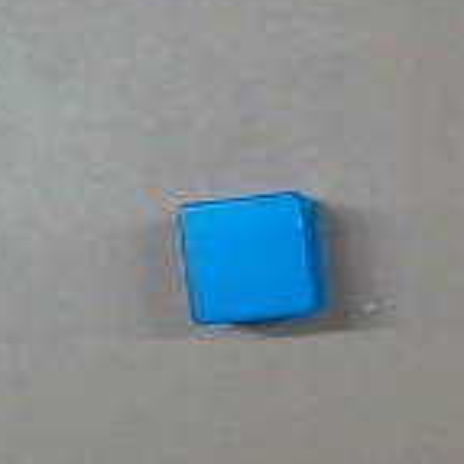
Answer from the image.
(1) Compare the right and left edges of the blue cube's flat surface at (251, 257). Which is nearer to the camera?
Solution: the right edge
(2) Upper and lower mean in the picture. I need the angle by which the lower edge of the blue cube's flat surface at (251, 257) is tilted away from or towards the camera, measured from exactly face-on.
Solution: 0 deg
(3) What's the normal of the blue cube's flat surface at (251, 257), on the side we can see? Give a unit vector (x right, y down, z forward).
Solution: x=-0.20, y=-0.02, z=-0.98
